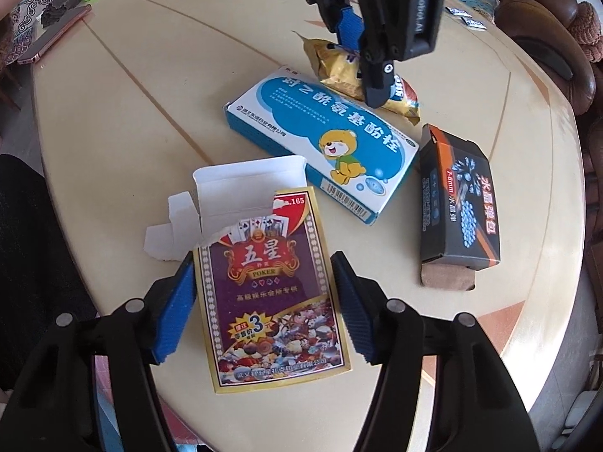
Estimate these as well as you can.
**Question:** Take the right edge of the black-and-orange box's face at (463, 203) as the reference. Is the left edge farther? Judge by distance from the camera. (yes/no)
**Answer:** No.

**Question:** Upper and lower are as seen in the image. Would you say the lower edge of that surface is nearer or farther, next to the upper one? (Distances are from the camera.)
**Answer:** Nearer.

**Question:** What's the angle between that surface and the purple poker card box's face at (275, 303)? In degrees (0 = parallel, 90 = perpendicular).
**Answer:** 1 degree.

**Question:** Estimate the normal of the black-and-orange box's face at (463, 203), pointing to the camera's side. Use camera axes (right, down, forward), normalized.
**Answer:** x=0.11, y=-0.26, z=-0.96

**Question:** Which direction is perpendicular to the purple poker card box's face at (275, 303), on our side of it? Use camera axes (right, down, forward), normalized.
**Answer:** x=0.13, y=-0.28, z=-0.95

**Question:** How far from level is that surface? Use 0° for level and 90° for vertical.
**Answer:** 1 degree.

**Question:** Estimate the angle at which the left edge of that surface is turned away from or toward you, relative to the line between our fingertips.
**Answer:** 1 degree away from me.

